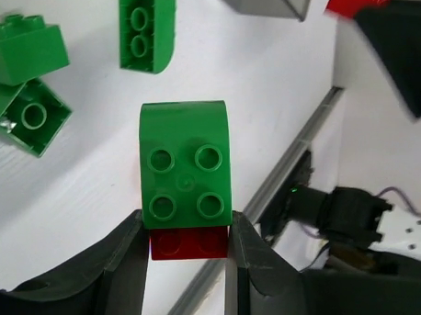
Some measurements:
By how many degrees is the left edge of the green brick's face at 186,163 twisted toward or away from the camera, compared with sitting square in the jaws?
away from the camera by 1 degree

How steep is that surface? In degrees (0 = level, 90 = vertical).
61 degrees

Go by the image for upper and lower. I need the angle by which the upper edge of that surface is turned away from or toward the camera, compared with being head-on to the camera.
away from the camera by 7 degrees

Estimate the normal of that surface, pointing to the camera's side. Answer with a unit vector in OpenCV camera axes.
(0.03, -0.14, -0.99)

